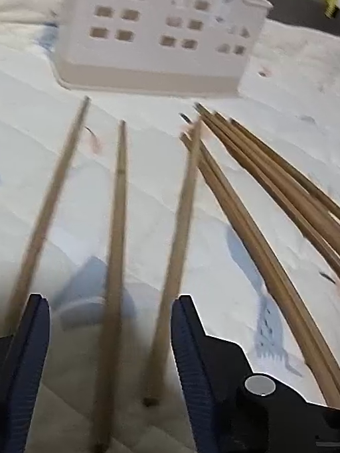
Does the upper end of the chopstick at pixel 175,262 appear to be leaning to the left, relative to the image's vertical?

No.

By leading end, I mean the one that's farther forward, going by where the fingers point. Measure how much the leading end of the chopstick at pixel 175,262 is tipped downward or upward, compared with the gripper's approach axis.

Up by 25°.

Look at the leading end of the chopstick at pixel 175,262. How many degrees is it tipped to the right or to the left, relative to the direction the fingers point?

Right by 16°.

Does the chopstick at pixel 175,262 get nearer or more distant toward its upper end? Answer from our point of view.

More distant.

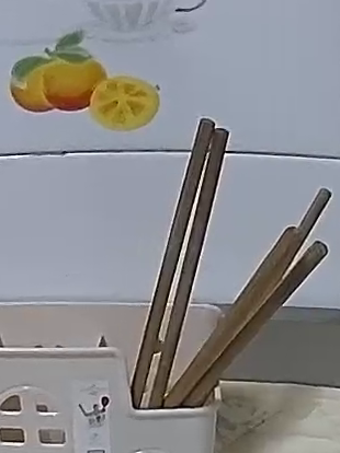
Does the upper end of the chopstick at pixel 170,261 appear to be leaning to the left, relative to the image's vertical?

No.

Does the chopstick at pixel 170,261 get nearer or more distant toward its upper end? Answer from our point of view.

Nearer.

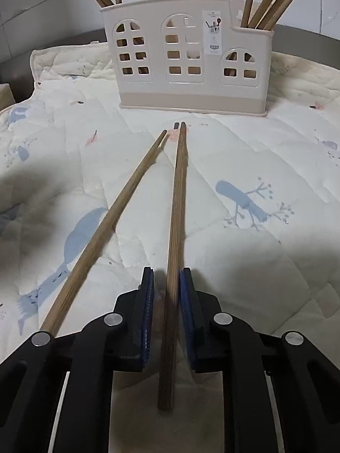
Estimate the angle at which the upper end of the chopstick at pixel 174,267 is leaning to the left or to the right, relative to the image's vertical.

Right by 4°.

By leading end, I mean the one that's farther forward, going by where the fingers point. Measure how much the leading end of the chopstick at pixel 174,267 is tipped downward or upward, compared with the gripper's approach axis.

Up by 35°.

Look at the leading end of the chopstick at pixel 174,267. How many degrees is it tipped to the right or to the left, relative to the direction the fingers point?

Right by 6°.

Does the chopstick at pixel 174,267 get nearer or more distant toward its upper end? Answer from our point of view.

More distant.

